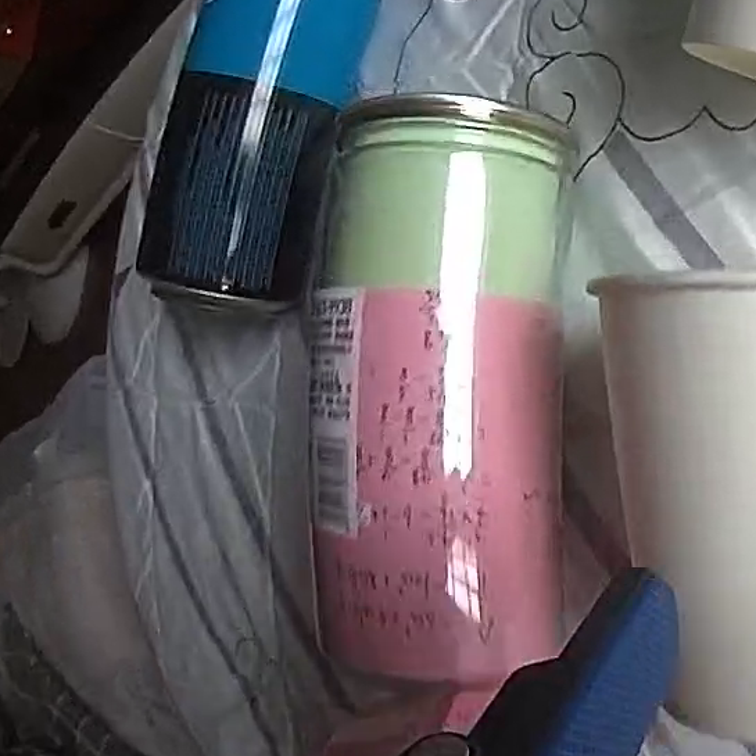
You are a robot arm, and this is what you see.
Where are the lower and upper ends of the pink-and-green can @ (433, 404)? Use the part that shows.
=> (455, 713) and (454, 96)
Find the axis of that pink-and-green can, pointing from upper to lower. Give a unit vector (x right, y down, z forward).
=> [-0.01, 1.00, -0.02]
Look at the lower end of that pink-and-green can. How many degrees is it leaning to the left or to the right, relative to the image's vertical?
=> 0°
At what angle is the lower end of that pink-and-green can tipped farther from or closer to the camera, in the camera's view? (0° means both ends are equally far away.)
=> 0°
